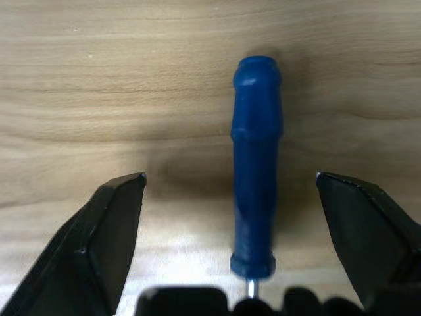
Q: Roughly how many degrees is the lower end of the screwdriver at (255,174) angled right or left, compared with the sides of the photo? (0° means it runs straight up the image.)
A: 3 degrees left
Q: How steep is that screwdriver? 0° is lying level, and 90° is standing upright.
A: 4 degrees
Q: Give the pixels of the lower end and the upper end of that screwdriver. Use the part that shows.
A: (249,297) and (260,56)
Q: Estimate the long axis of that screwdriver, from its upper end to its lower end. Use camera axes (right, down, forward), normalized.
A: [-0.03, 1.00, 0.06]
